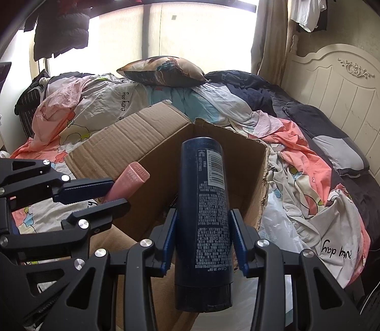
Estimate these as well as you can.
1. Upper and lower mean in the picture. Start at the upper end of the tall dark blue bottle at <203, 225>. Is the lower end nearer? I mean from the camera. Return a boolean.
True
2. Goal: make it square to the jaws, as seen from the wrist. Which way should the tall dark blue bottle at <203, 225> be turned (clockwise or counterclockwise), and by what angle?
Turn it clockwise by 2°.
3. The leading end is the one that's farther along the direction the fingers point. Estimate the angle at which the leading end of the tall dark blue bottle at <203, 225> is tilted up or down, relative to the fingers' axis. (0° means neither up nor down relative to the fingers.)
Up by 46°.
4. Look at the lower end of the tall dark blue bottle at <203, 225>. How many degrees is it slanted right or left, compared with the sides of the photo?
Right by 1°.
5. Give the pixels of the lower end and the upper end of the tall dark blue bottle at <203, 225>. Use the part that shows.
<205, 312> and <201, 137>
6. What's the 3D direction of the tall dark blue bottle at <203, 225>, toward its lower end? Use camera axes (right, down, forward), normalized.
(-0.02, 0.85, -0.53)
